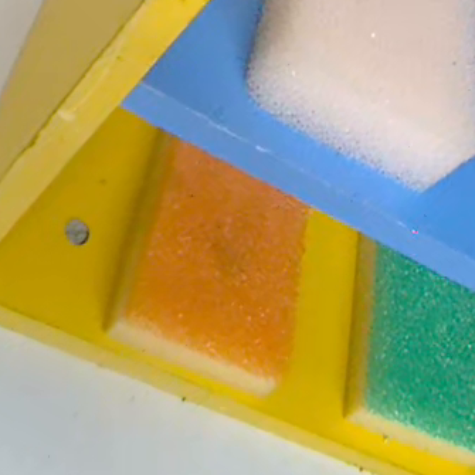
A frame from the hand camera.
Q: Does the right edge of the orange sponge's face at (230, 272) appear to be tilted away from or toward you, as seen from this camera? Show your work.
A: Normal (right, down, forward): (0.48, -0.36, -0.80)
Result: away
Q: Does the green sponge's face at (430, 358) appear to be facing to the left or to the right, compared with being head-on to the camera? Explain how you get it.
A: Normal (right, down, forward): (0.46, -0.39, -0.80)
Result: right
